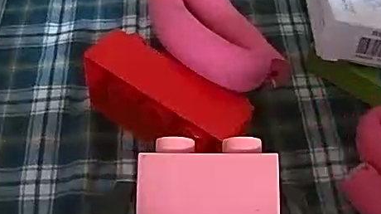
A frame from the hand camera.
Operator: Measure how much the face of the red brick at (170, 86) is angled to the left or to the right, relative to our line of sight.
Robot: 1 degree right
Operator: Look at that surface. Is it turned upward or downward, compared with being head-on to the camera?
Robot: up
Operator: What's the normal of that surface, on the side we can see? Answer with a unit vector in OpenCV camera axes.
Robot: [0.04, -0.57, -0.82]
